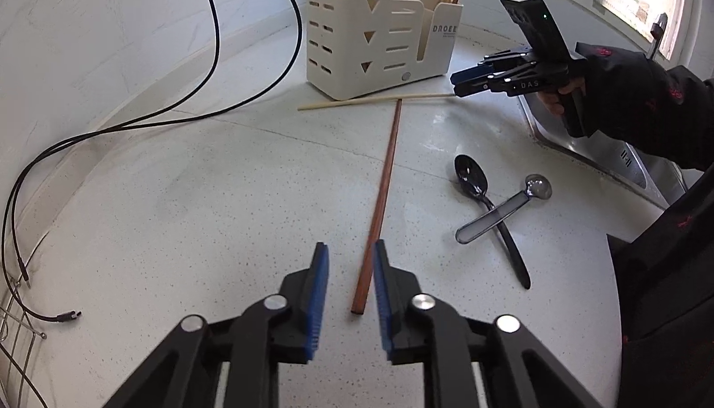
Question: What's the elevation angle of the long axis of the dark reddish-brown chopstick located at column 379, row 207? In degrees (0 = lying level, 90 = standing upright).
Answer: 0°.

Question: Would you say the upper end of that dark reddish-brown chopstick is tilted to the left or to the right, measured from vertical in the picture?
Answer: Right.

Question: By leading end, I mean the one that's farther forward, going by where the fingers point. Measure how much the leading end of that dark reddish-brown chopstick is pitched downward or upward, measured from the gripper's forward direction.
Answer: Up by 31°.

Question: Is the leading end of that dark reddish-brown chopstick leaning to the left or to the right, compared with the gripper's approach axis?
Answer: Right.

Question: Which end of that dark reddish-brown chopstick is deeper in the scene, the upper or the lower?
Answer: Upper.

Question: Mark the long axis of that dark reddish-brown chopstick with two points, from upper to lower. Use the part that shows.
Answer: column 400, row 99 and column 356, row 314

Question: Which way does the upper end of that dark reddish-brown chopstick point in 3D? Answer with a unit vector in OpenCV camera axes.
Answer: x=0.21, y=-0.75, z=0.62

